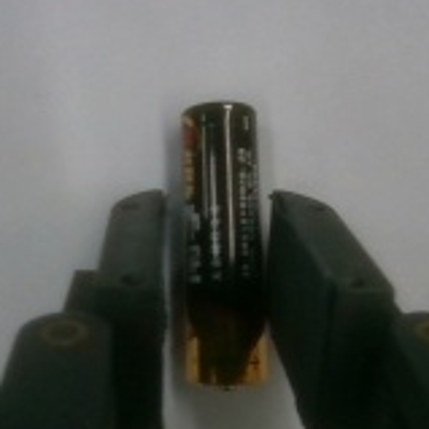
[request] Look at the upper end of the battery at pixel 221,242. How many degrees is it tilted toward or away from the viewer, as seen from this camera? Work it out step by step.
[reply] Ends: upper 218,103; lower 224,387
Axis, lower to upper (right, down, forward): [-0.02, -1.00, 0.08]
Result: away from the viewer by 2°
